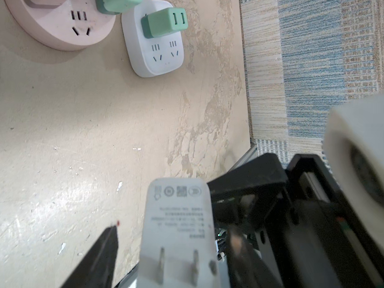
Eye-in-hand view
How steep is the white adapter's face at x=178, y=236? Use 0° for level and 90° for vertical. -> 67°
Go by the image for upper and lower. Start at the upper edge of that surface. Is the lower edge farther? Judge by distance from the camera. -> no
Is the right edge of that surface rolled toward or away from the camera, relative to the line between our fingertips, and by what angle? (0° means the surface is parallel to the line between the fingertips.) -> toward the camera by 1°
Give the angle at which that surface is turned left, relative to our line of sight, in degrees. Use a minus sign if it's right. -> 0
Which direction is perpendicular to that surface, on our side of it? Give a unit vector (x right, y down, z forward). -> (0.04, -0.65, -0.76)
